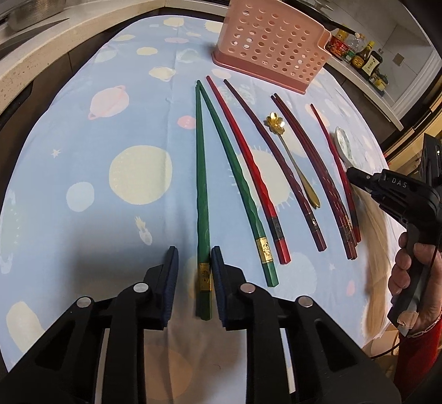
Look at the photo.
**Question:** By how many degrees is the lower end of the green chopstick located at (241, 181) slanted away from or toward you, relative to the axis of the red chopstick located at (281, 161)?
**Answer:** 3° toward me

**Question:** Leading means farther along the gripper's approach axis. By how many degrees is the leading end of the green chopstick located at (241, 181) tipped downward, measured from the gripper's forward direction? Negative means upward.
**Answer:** -54

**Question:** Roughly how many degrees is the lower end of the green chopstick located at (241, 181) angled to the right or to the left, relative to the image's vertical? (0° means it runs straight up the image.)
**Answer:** 20° to the right

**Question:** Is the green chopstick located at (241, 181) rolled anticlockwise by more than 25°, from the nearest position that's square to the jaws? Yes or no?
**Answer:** no

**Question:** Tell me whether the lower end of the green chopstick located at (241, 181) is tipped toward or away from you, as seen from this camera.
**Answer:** toward me

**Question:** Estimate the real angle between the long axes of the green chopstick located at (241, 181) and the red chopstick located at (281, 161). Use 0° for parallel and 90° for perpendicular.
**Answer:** 6°

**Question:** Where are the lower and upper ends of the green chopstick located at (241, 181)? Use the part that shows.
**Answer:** (273, 286) and (197, 80)

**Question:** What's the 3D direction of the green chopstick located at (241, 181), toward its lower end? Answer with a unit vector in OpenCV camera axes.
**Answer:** [0.28, 0.91, -0.31]

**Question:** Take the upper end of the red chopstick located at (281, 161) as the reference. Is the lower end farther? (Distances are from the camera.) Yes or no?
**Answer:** no

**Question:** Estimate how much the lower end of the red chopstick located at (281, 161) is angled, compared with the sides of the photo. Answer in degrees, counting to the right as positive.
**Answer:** 30

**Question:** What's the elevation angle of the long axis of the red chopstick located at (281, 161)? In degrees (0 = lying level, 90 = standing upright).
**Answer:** 1°

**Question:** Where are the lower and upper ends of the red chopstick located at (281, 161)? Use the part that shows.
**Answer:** (323, 250) and (224, 80)

